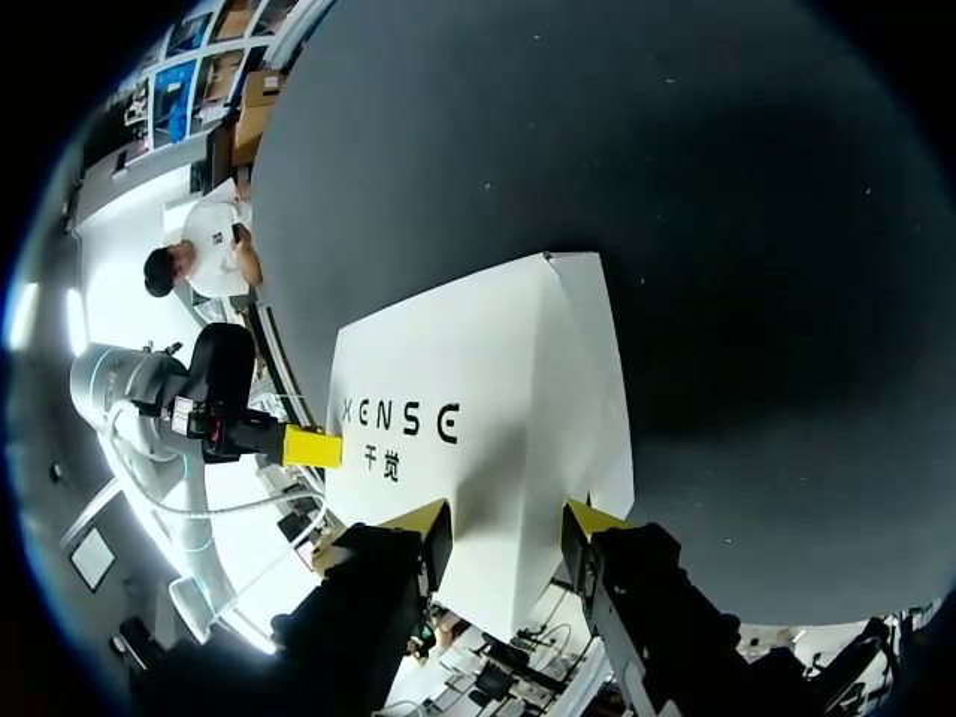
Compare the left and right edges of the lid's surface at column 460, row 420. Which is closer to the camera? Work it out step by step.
Normal (right, down, forward): [-0.73, -0.13, -0.68]
Result: the right edge
